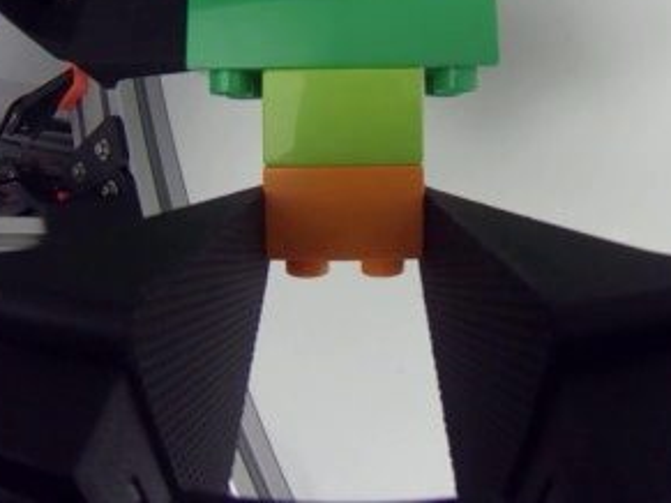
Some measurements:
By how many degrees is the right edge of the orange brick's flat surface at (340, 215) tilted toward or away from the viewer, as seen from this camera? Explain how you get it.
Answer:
Normal (right, down, forward): (-0.07, 0.33, -0.94)
Result: toward by 4°
